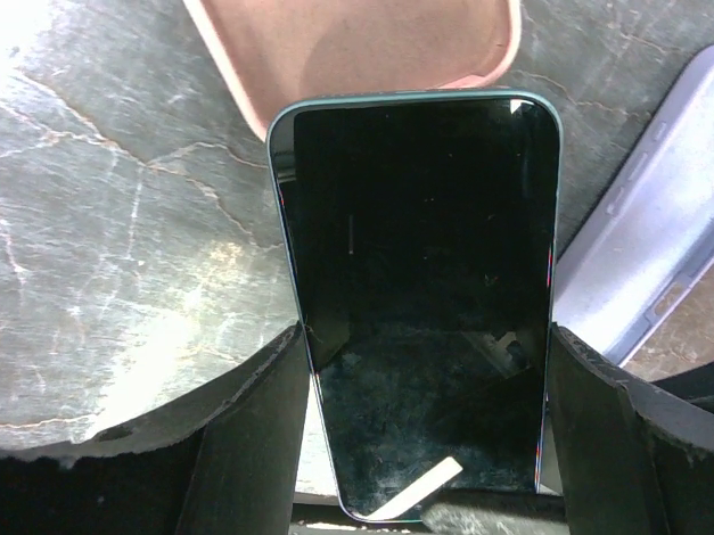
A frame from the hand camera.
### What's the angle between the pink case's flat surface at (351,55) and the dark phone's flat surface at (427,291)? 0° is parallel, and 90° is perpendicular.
25 degrees

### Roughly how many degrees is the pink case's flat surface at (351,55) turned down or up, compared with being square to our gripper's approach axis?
12 degrees up

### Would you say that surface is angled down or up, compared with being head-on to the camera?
Down

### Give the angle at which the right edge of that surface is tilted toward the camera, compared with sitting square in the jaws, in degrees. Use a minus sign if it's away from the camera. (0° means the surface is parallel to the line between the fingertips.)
-20

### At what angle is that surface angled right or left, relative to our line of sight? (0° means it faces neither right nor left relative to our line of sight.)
12 degrees right

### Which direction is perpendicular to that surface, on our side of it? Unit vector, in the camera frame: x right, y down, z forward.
x=0.23, y=0.58, z=-0.79

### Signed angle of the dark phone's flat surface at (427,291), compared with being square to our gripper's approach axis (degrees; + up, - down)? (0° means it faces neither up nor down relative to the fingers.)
26

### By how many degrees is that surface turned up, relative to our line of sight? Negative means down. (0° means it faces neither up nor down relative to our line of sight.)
-27

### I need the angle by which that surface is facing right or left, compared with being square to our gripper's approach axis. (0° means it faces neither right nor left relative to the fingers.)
1 degree left

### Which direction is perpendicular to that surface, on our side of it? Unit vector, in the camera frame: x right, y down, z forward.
x=-0.16, y=0.40, z=-0.90

